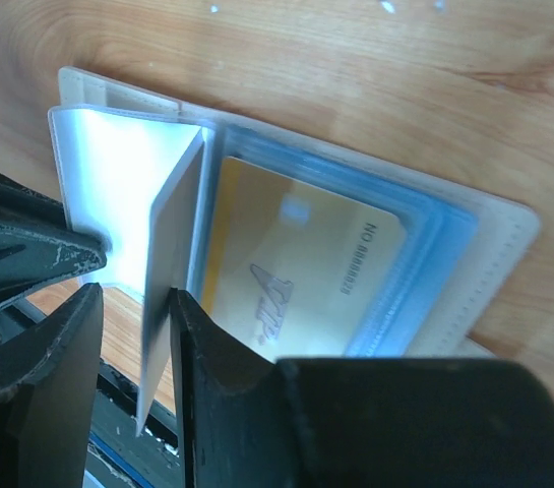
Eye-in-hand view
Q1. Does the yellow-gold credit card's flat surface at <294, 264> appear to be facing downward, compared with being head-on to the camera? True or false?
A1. True

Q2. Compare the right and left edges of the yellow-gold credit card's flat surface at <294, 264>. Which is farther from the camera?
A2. Left

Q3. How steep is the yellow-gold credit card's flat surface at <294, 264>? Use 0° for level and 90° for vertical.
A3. 1°

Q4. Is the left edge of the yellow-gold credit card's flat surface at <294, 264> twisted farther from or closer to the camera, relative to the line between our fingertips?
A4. Farther

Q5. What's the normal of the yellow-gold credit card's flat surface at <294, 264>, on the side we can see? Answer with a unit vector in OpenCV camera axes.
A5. x=-0.45, y=0.40, z=-0.80

